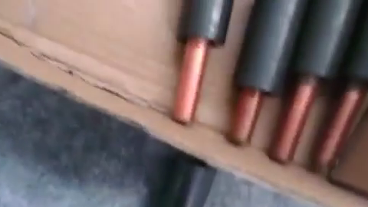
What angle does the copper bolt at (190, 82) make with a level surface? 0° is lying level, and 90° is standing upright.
0°
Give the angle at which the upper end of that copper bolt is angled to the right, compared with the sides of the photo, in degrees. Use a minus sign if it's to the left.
11
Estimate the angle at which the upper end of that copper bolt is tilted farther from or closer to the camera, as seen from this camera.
farther by 6°
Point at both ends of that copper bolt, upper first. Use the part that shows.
(199, 38) and (182, 123)
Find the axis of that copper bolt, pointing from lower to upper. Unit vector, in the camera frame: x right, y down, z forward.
[0.19, -0.98, 0.04]
